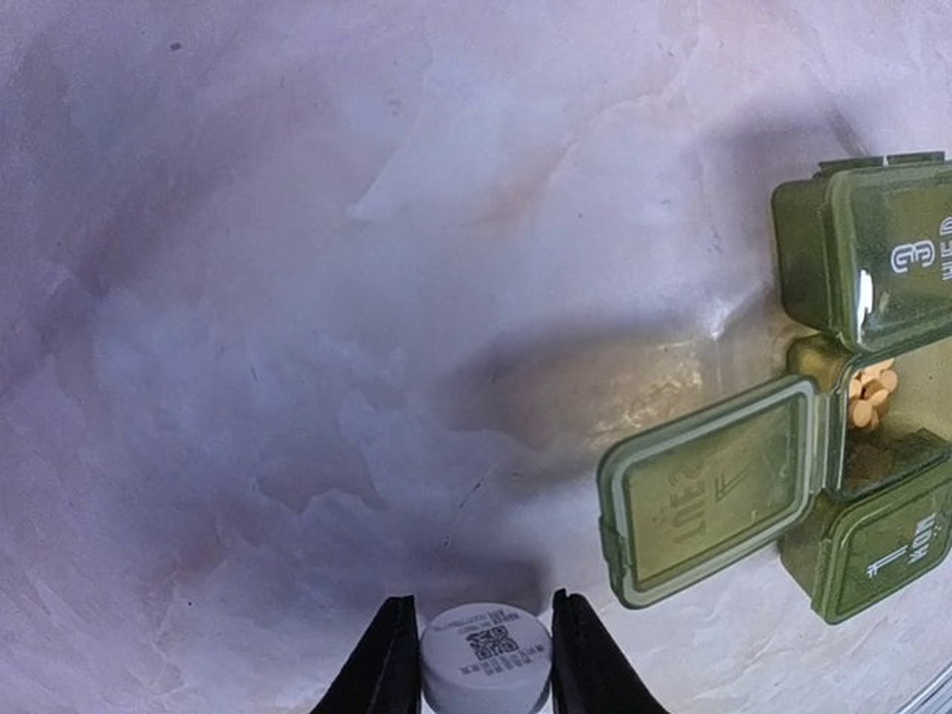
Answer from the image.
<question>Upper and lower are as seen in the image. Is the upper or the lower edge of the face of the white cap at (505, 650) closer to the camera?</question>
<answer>Lower.</answer>
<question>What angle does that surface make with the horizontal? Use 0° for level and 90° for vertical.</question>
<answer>81°.</answer>
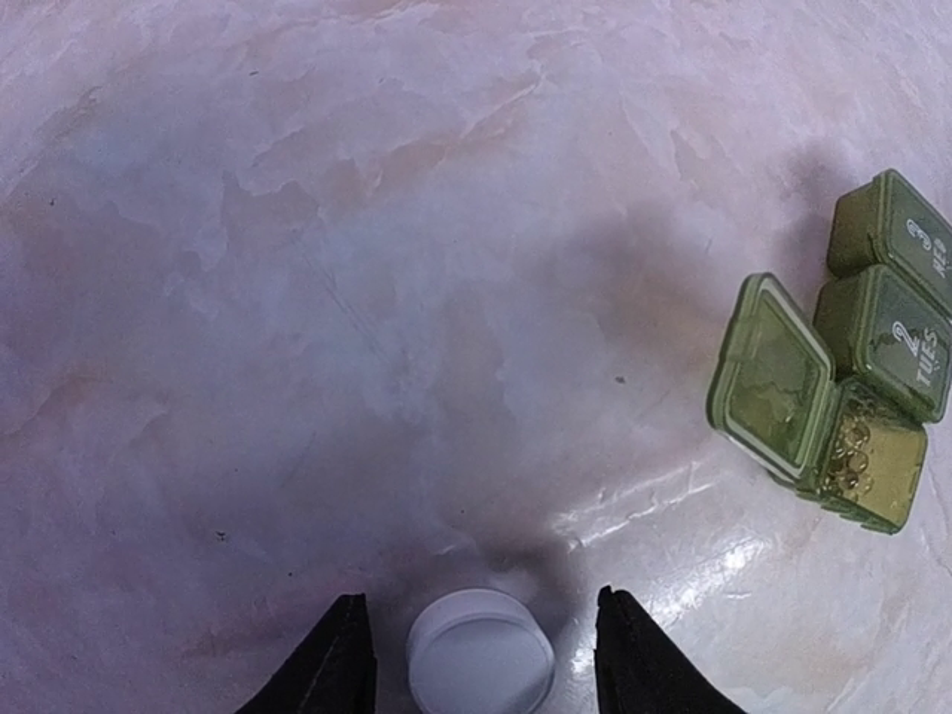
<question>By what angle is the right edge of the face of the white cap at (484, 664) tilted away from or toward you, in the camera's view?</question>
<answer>4° away.</answer>
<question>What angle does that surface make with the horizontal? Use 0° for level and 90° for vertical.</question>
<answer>8°.</answer>
